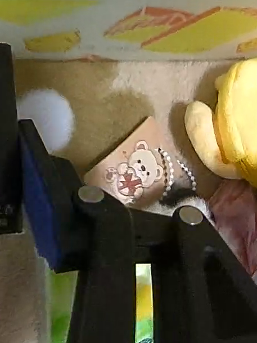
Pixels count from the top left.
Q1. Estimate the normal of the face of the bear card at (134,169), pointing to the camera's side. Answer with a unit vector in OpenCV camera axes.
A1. x=0.55, y=0.06, z=-0.83

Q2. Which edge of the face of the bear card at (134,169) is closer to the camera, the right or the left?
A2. The left edge

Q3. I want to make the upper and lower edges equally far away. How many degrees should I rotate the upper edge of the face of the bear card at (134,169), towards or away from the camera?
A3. Turn it away from the camera by 4°

